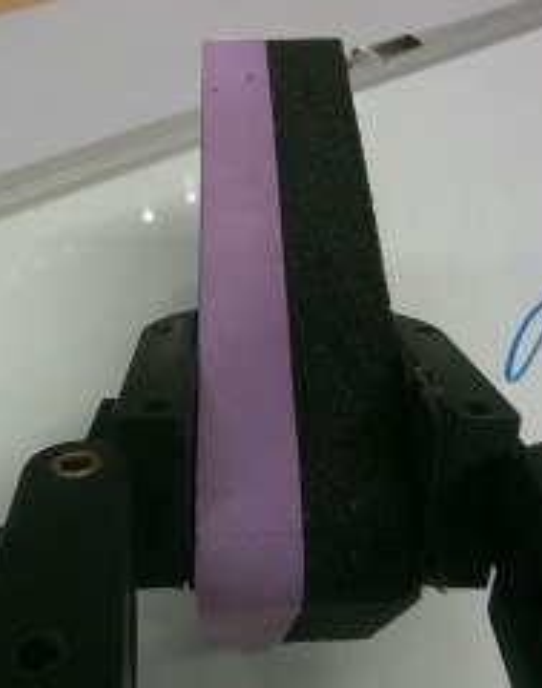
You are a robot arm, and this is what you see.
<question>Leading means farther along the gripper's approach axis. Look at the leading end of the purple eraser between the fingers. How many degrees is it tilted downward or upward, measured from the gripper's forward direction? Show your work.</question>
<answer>Ends: upper (238, 42); lower (250, 643)
Axis, lower to upper (right, down, forward): x=-0.03, y=-0.92, z=0.39
Fingers: x=-0.06, y=-0.30, z=0.95
Result: Upward by 49 degrees.</answer>
